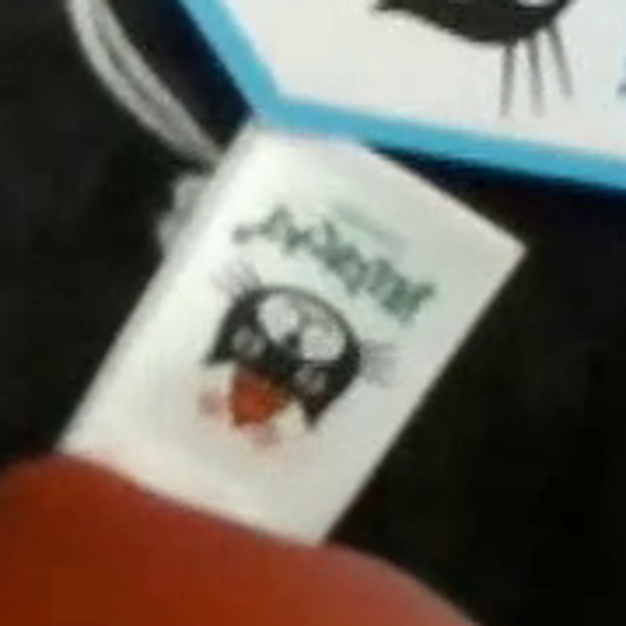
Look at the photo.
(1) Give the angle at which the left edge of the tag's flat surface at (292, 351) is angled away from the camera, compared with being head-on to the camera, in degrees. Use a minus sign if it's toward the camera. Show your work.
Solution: Normal (right, down, forward): x=0.25, y=0.16, z=-0.96
Result: -14
